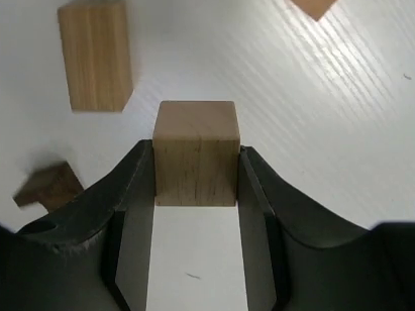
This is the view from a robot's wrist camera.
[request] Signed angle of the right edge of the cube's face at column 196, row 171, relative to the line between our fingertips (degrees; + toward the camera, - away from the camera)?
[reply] 1
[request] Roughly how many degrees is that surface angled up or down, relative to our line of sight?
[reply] down by 35 degrees
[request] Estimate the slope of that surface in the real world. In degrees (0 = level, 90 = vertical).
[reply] 3 degrees
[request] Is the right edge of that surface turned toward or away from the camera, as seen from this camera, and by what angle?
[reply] toward the camera by 1 degree
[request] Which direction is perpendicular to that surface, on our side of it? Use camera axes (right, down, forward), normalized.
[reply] [0.01, 0.54, -0.84]
